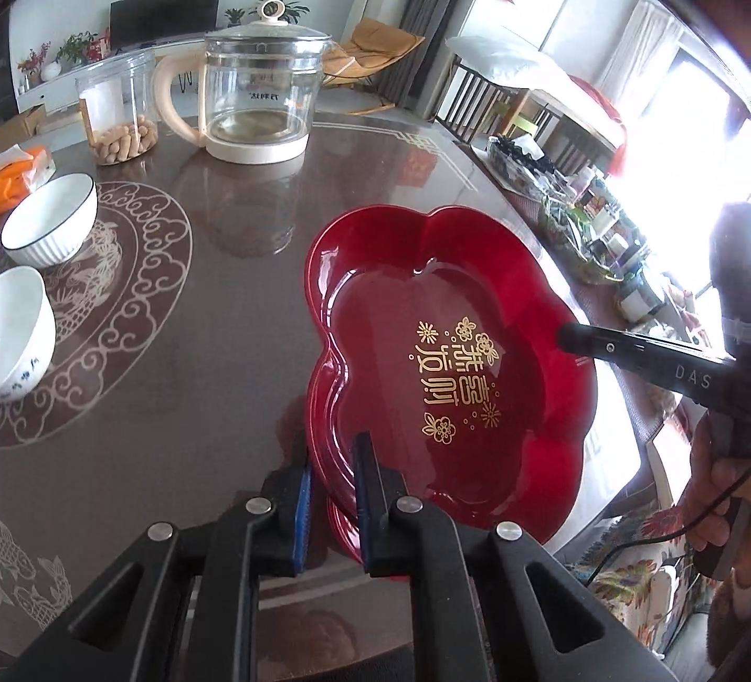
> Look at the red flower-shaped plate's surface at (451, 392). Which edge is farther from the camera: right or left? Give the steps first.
Normal (right, down, forward): (0.32, -0.39, -0.86)
Result: the right edge
